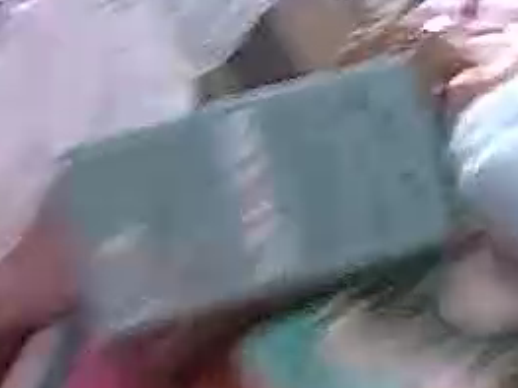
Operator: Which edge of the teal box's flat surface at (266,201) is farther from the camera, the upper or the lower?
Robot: upper
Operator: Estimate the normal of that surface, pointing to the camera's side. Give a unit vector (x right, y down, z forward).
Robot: x=-0.06, y=-0.36, z=-0.93
